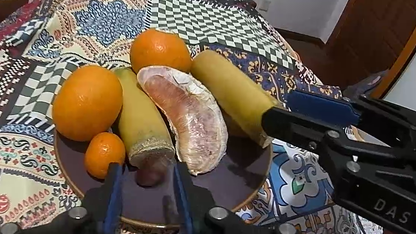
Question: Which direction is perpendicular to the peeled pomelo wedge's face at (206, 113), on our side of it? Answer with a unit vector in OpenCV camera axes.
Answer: (0.13, -0.20, -0.97)

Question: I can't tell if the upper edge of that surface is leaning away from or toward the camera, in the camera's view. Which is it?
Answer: away

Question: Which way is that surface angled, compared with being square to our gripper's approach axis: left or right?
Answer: left

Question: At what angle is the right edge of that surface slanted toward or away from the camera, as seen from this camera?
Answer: away by 7°

